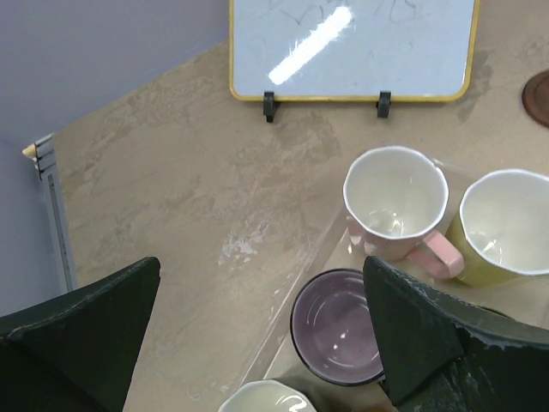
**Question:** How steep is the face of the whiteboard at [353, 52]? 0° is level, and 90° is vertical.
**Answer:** 33 degrees.

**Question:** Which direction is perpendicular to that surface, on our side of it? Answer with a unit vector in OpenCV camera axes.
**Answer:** (-0.27, 0.18, -0.95)

